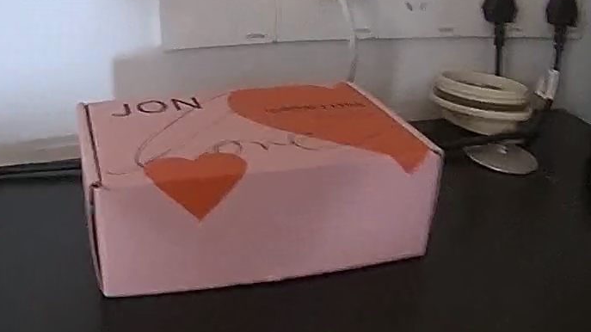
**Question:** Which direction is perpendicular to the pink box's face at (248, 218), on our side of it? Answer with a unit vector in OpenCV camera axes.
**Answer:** (0.35, 0.37, -0.86)

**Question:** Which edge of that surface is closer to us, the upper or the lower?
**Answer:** Upper

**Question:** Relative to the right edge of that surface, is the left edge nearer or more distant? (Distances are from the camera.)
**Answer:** Nearer

